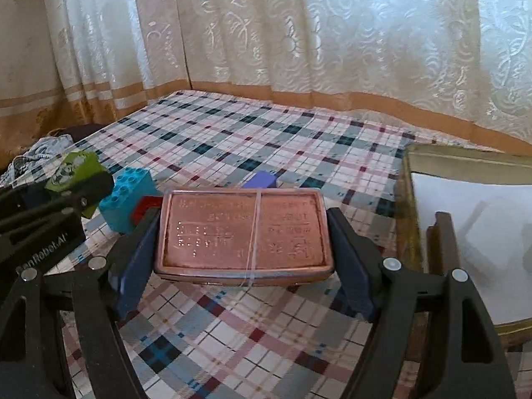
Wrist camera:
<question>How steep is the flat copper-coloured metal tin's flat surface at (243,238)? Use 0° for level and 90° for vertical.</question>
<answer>20°.</answer>
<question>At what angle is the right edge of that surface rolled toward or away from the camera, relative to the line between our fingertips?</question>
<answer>0°.</answer>
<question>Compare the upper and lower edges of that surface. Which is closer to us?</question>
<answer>Lower.</answer>
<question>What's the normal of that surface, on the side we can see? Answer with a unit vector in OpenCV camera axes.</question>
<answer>(0.08, -0.49, -0.87)</answer>
